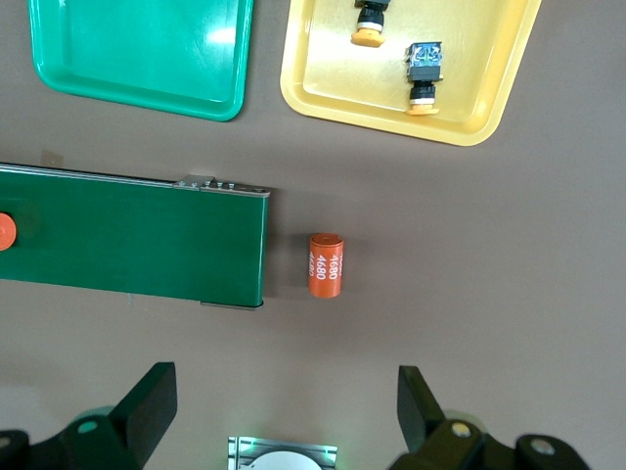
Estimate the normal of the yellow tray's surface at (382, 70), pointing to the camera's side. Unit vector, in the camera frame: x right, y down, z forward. [-0.05, 0.34, -0.94]
